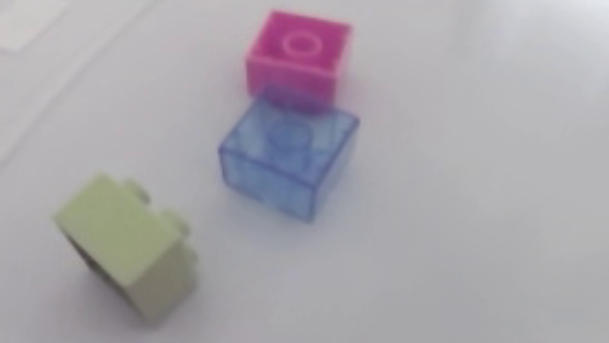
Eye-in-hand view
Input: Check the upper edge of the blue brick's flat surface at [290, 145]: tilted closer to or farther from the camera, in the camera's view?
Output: farther
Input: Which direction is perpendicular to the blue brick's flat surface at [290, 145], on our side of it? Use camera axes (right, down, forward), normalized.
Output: x=0.08, y=-0.58, z=-0.81
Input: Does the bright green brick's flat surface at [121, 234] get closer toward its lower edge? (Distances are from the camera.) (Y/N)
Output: Y
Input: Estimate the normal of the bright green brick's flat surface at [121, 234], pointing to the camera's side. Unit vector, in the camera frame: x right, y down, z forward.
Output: x=0.07, y=-0.60, z=-0.80
